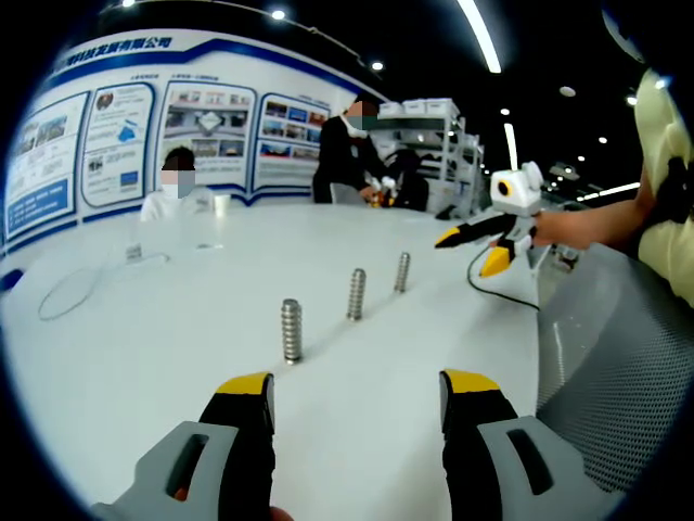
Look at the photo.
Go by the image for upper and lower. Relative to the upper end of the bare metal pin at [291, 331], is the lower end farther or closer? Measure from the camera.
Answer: farther
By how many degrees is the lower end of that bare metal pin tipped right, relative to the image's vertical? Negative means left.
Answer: 3
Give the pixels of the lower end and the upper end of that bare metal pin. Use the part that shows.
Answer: [294, 364] and [290, 299]
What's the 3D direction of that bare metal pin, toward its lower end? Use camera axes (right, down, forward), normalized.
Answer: (-0.09, 0.94, 0.33)
